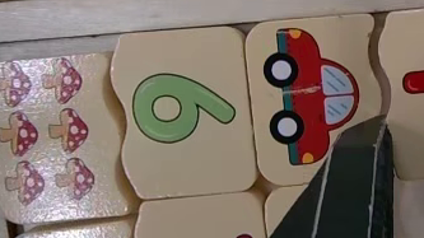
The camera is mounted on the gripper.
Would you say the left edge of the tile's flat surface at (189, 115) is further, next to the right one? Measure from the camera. Yes
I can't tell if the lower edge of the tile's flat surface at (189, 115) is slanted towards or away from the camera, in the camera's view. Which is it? Away from the camera
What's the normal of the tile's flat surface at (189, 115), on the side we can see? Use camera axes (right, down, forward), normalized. [-0.32, 0.15, -0.93]
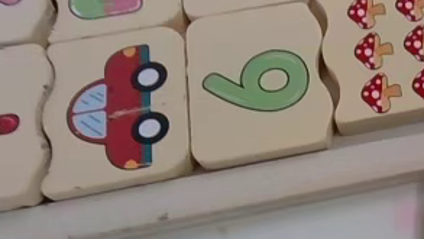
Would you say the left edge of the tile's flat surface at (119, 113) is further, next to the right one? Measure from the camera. Yes
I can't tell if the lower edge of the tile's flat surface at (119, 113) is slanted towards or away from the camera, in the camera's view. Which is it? Towards the camera
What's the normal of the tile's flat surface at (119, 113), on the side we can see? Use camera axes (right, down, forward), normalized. [-0.31, -0.52, -0.79]
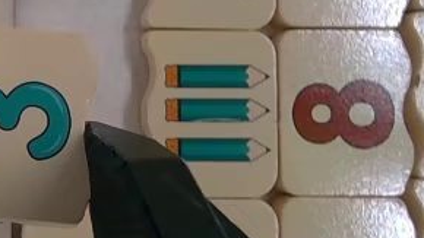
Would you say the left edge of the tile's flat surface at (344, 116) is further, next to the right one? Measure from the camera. No
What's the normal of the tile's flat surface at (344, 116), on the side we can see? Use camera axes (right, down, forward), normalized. [0.37, 0.01, -0.93]
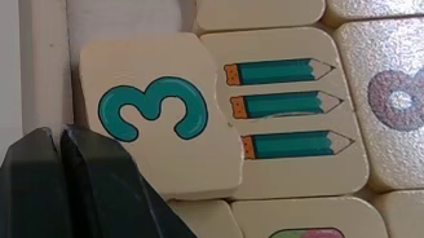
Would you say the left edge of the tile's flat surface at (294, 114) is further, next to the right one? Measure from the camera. No
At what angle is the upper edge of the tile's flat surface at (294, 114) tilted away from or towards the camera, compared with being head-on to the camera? Away from the camera by 19 degrees
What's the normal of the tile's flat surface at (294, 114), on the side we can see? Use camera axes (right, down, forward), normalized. [0.24, -0.29, -0.93]
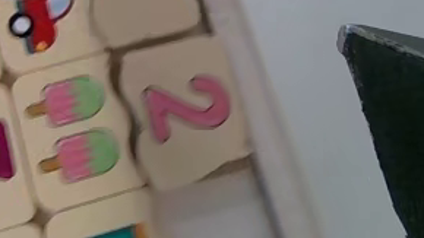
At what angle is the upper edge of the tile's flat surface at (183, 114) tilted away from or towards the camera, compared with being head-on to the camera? Away from the camera by 4 degrees
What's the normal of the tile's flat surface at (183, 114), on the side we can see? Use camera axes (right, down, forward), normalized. [0.18, -0.07, -0.98]
